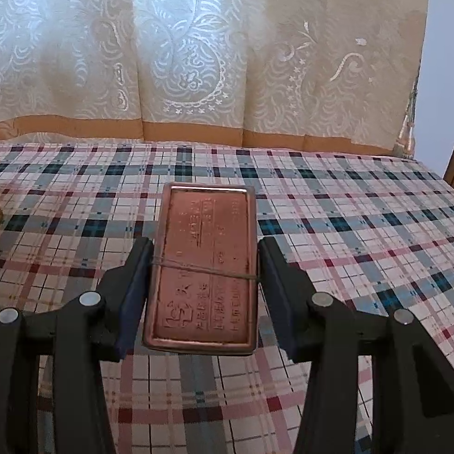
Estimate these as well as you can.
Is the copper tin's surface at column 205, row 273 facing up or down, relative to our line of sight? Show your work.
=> Normal (right, down, forward): (0.11, -0.48, -0.87)
Result: up
